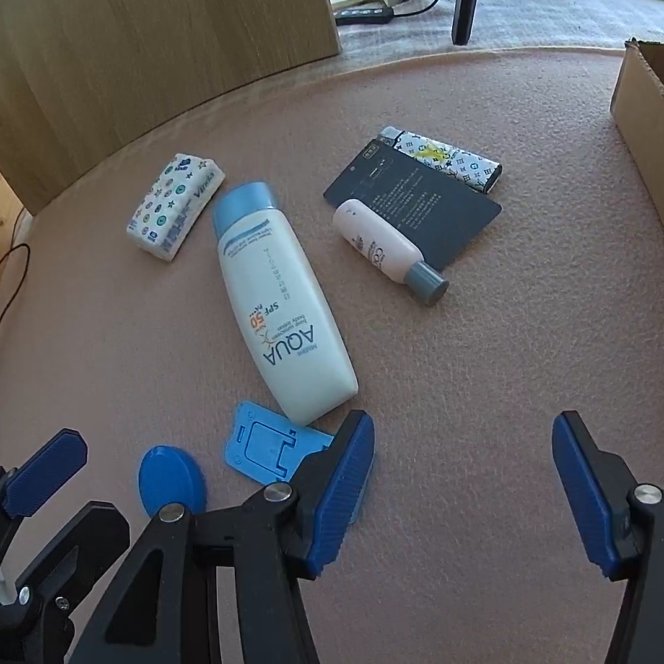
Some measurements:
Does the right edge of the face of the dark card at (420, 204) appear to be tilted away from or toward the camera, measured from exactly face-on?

Toward the camera

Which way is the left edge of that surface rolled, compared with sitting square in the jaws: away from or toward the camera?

Away from the camera

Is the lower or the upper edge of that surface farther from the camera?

The upper edge

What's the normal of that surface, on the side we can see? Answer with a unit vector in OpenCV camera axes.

[-0.50, -0.14, -0.86]

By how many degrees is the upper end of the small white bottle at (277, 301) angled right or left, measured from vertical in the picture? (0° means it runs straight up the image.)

22° left

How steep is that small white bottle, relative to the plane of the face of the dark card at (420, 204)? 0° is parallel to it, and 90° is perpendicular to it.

0°

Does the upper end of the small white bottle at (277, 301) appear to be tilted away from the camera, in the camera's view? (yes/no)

Yes

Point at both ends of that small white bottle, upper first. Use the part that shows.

(237, 187) and (328, 412)

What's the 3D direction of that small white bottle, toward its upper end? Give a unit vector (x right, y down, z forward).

[-0.42, -0.82, 0.38]

